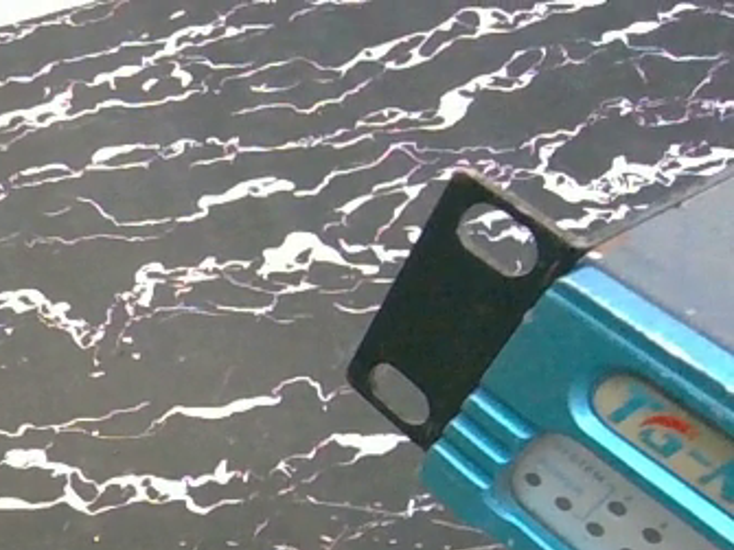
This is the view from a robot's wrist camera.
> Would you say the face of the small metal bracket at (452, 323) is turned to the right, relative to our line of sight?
No
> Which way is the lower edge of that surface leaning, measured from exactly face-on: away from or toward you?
Away
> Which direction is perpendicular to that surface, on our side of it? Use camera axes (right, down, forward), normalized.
(-0.70, 0.29, -0.66)
